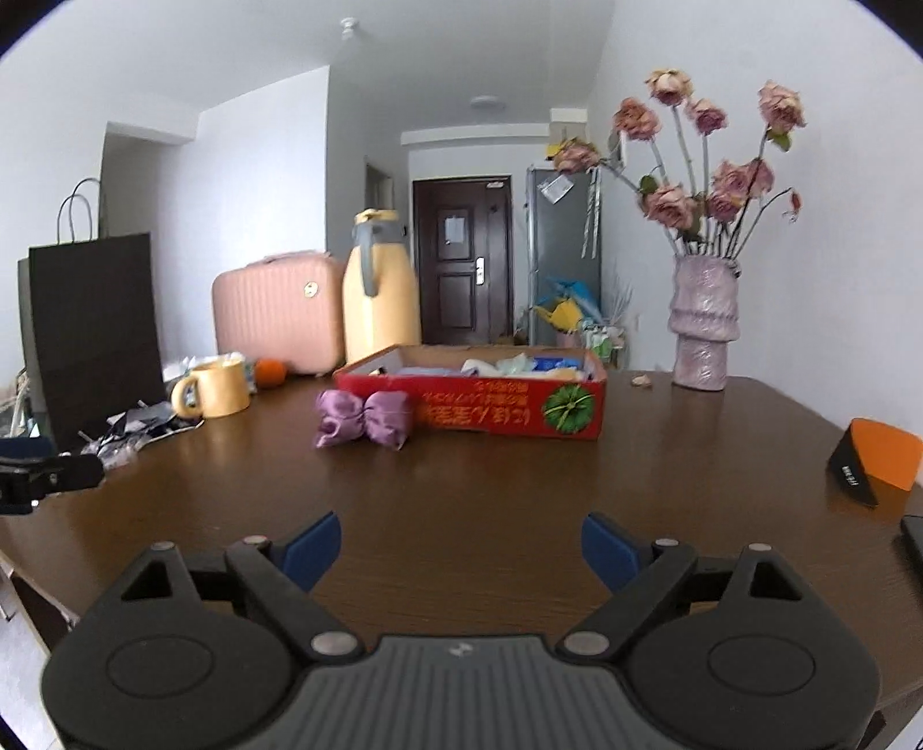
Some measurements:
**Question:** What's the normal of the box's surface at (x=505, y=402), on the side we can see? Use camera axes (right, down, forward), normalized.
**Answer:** x=-0.20, y=0.27, z=-0.94

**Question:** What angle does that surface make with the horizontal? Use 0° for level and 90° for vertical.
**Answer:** 88 degrees

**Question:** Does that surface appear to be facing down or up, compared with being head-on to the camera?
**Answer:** Down

